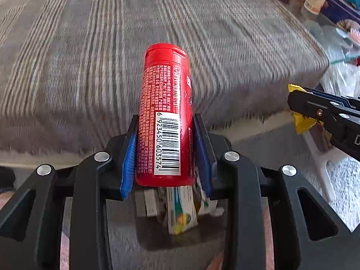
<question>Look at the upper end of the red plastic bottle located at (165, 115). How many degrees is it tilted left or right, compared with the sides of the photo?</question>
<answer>0 deg</answer>
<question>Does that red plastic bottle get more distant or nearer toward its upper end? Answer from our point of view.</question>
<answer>more distant</answer>
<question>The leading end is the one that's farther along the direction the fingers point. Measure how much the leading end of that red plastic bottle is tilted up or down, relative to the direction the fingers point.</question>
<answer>up by 39 deg</answer>
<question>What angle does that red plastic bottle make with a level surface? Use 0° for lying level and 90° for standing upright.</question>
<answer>4 deg</answer>
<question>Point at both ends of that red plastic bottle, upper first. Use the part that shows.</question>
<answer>(164, 43) and (166, 186)</answer>
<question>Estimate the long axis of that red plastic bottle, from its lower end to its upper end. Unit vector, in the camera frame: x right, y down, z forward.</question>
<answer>(-0.04, -0.96, 0.29)</answer>
